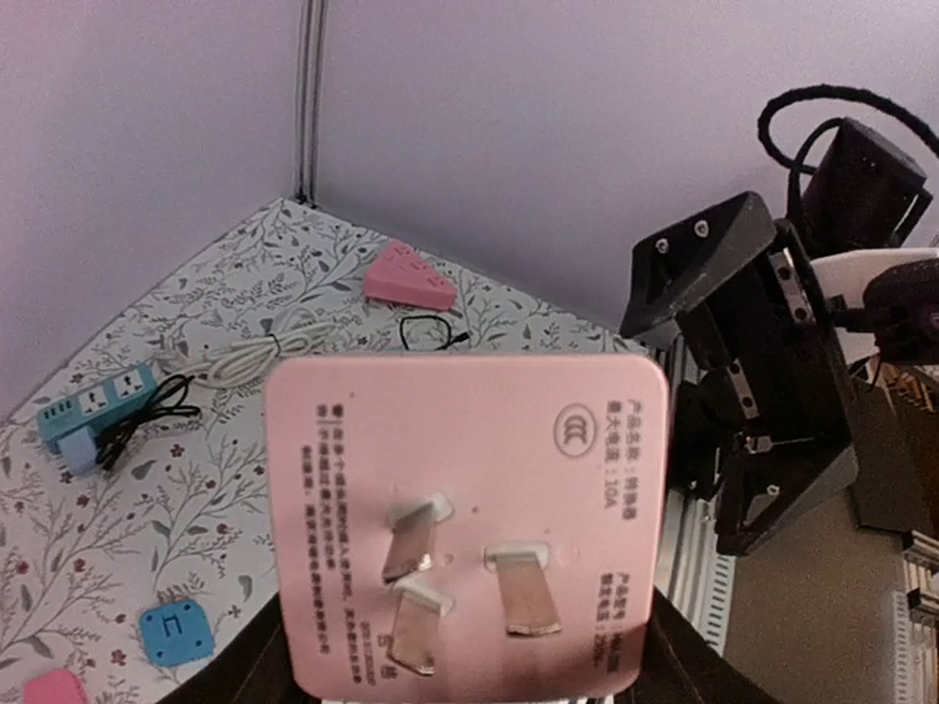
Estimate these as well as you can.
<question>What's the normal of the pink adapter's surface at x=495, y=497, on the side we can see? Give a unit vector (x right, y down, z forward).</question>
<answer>[0.02, 0.03, -1.00]</answer>
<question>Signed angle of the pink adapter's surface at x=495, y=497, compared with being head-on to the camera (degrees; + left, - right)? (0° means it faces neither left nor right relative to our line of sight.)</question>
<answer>-4</answer>
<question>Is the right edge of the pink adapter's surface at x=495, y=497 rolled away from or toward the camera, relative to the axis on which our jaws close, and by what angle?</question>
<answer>1 degree away from the camera</answer>
